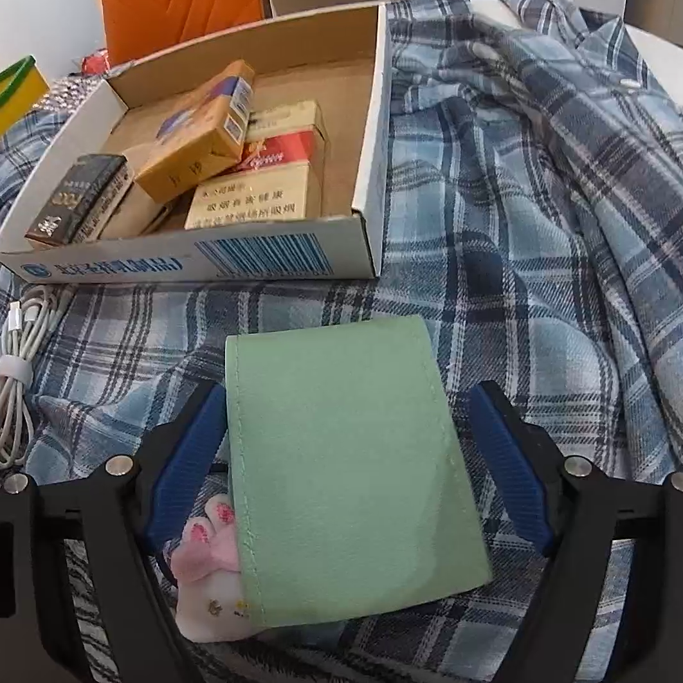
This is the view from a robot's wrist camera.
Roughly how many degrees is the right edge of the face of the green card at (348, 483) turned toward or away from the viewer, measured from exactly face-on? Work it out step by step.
Normal (right, down, forward): x=0.06, y=-0.42, z=-0.90
Result: 4 degrees away.
